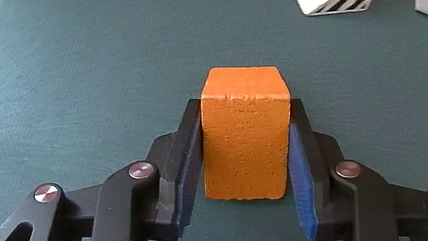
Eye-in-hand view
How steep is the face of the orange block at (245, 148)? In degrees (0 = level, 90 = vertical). 48 deg.
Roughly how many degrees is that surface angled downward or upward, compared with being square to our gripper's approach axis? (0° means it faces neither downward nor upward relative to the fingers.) Up by 9 deg.
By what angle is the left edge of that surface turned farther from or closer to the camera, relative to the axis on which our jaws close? 0 deg.
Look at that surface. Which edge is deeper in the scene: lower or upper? Lower.
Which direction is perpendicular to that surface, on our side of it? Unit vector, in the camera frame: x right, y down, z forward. x=-0.09, y=0.40, z=-0.91
